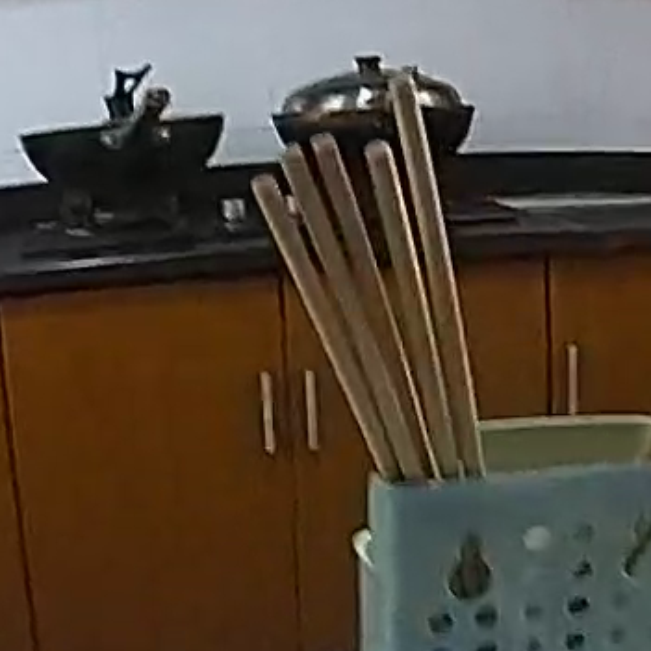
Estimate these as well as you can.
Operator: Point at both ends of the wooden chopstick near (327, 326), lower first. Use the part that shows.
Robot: (392, 479) and (259, 174)
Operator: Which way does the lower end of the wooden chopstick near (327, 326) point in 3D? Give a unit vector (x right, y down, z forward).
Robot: x=0.33, y=0.77, z=0.54
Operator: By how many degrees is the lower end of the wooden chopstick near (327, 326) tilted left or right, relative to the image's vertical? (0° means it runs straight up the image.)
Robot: 24 degrees right
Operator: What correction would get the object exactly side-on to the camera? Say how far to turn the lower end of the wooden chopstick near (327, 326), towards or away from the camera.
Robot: turn it 34 degrees towards the camera
